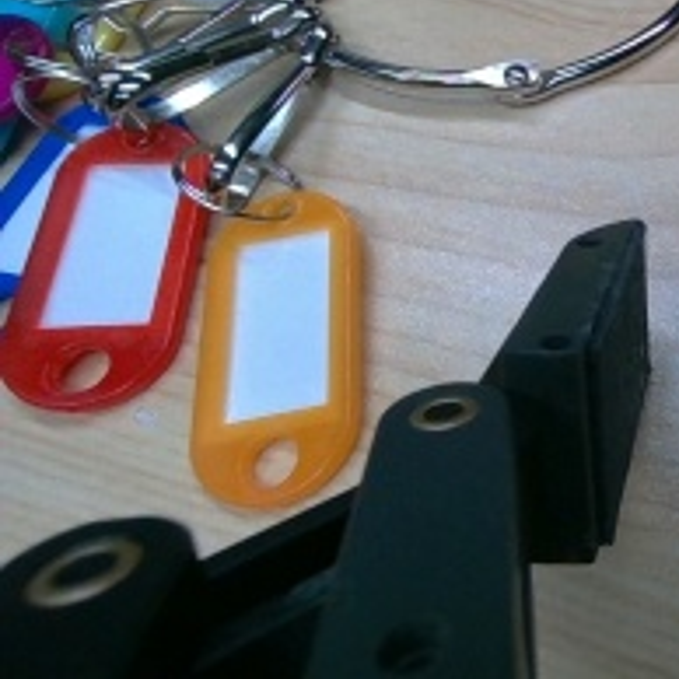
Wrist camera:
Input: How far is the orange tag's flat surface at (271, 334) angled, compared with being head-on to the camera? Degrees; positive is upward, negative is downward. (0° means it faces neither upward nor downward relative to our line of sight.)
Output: 26
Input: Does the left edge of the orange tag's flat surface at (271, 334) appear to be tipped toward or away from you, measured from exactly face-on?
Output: Away from me.
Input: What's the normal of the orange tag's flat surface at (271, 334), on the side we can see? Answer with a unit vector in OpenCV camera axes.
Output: x=-0.40, y=-0.38, z=-0.83
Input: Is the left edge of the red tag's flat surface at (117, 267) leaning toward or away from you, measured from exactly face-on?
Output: Away from me.
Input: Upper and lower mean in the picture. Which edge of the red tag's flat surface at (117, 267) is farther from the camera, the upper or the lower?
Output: The upper edge.
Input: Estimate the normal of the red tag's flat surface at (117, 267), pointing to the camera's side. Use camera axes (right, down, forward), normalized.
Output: x=-0.37, y=-0.36, z=-0.86
